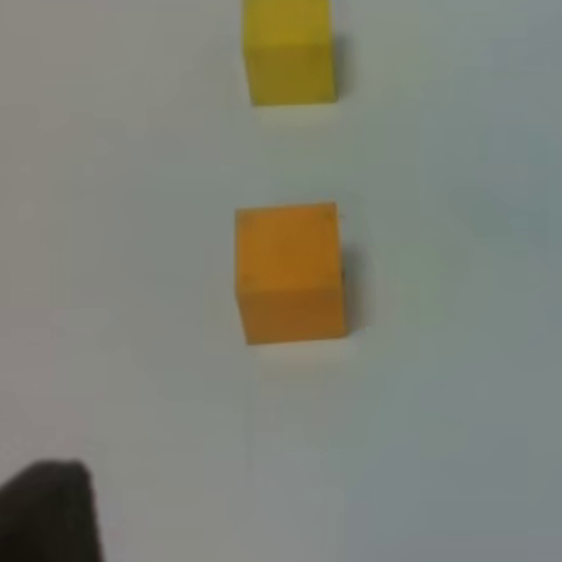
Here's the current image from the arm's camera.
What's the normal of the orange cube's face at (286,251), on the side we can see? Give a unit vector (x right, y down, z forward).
x=-0.09, y=-0.57, z=-0.82
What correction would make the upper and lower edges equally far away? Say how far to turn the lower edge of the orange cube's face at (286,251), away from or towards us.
turn it away from us by 36 deg
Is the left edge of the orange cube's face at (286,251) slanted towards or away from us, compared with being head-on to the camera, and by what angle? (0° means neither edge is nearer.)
away from us by 6 deg
